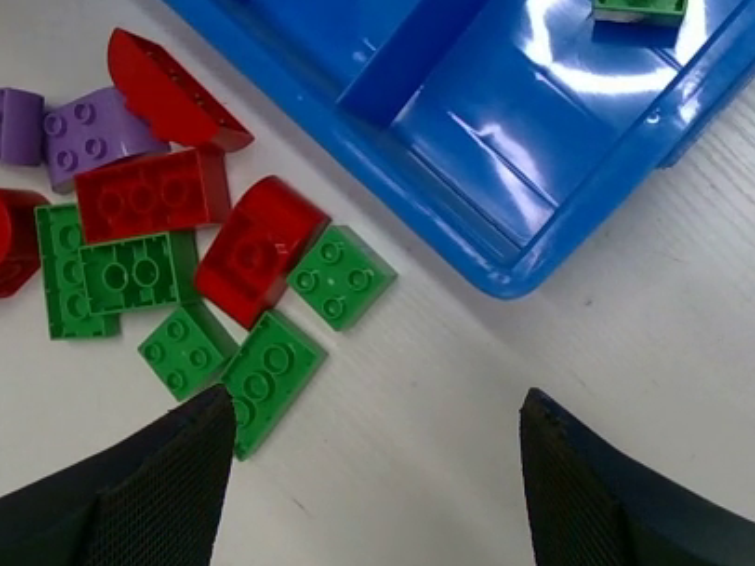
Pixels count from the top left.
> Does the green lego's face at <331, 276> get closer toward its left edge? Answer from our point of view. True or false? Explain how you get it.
Normal (right, down, forward): (-0.26, 0.04, -0.97)
Result: false
